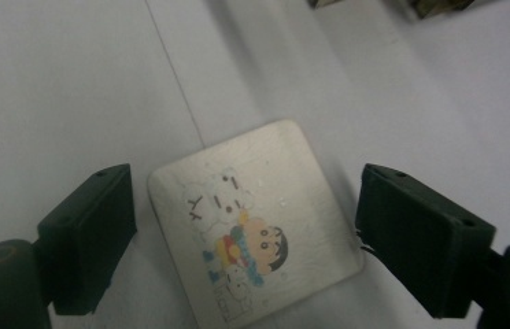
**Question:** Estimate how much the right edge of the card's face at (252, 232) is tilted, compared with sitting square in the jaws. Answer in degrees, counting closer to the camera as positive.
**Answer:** -1

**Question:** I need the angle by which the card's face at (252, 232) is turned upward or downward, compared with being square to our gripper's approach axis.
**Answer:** up by 29 deg

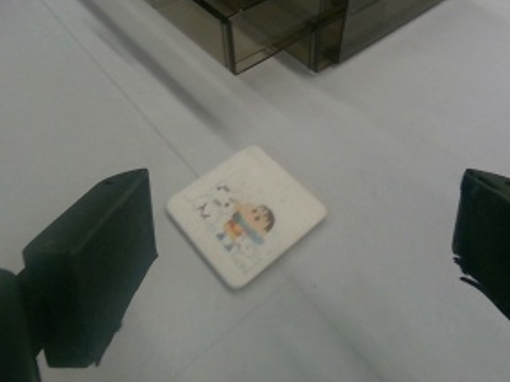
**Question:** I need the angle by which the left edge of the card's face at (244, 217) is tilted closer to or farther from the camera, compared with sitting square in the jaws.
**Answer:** farther by 1 deg

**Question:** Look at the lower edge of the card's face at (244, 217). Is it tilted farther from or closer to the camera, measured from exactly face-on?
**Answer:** closer

